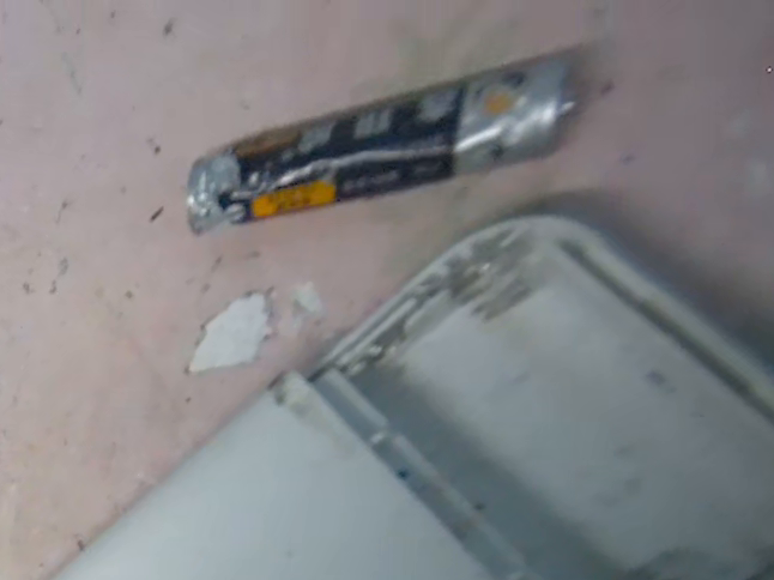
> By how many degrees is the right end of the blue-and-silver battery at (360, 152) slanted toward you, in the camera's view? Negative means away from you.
4
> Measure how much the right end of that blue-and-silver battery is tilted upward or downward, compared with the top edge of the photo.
up by 14 deg
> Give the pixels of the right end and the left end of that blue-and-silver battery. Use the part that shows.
(576, 98) and (187, 196)
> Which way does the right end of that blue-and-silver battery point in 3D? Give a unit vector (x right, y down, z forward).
[1.00, -0.03, -0.05]
